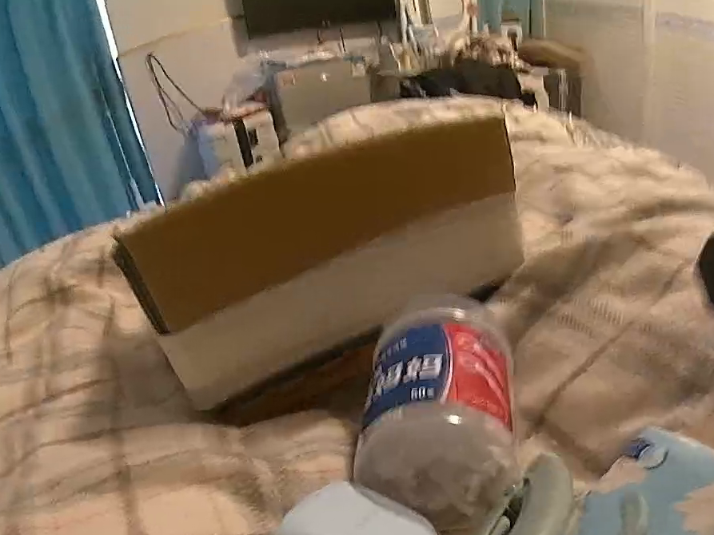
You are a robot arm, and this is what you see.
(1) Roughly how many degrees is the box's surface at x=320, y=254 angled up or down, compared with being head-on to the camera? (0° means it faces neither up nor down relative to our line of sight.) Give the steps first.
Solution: Normal (right, down, forward): x=0.32, y=0.15, z=-0.93
Result: 7 degrees down
